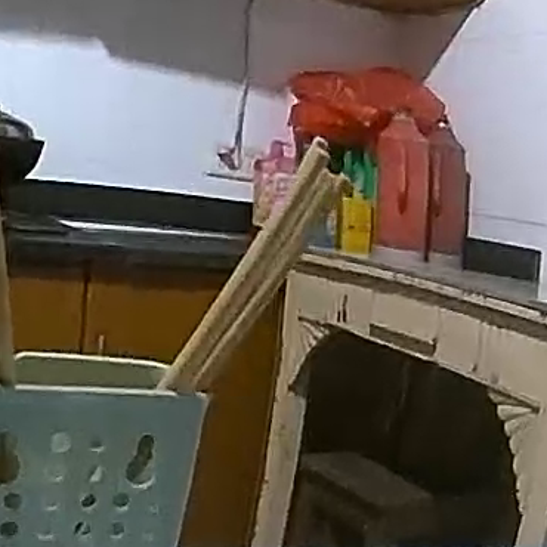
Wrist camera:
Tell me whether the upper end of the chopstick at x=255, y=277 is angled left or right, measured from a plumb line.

right

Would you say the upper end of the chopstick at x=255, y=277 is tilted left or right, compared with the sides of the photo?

right

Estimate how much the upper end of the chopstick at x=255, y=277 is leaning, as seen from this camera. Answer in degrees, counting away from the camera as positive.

-8

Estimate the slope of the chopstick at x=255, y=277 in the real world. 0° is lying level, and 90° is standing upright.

61°

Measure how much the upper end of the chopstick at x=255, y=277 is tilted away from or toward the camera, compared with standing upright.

toward the camera by 5°

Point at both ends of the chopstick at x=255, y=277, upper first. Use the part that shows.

x=334, y=153 and x=170, y=398

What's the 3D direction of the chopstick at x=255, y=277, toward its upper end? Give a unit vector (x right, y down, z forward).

x=0.59, y=-0.80, z=-0.11

